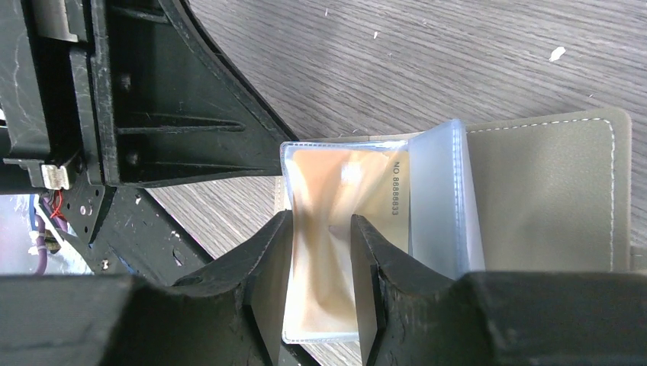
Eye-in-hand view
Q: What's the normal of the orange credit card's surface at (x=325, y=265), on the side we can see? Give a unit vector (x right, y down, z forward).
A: [0.04, 0.03, -1.00]
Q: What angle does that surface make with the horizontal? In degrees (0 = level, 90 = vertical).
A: 32°.
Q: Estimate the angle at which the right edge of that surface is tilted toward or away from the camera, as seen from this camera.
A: 2° away from the camera.
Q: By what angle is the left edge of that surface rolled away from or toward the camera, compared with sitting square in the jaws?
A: 2° toward the camera.
